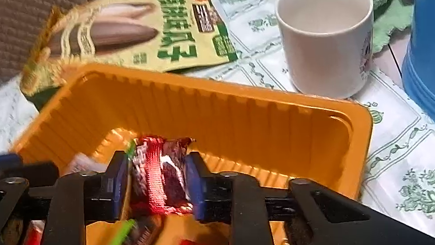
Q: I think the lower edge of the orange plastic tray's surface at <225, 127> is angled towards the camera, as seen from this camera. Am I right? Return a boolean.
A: false
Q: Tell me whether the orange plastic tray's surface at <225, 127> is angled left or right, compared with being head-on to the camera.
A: left
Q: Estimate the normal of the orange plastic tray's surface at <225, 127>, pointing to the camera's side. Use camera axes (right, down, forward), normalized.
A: (-0.47, 0.58, -0.66)
